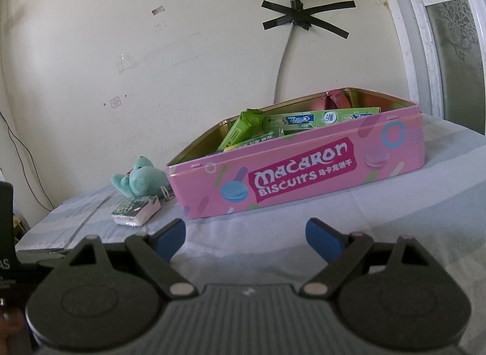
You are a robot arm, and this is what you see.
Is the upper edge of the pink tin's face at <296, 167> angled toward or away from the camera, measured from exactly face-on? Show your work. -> Normal (right, down, forward): [-0.18, 0.41, -0.90]
Result: Toward.
